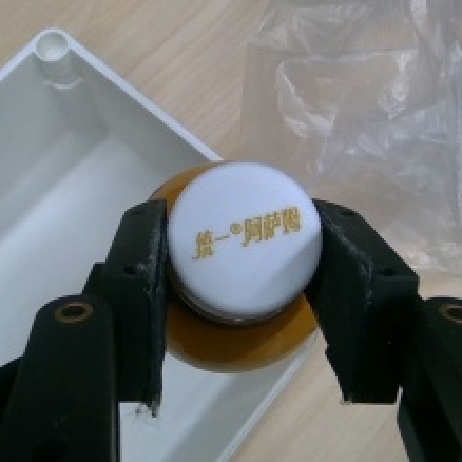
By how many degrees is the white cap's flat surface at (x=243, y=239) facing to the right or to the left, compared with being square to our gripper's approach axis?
0°
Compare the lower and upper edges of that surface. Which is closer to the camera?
lower
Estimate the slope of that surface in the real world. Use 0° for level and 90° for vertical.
1°
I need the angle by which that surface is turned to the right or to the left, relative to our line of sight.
right by 5°
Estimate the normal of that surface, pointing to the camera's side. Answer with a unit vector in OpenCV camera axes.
(0.07, -0.17, -0.98)
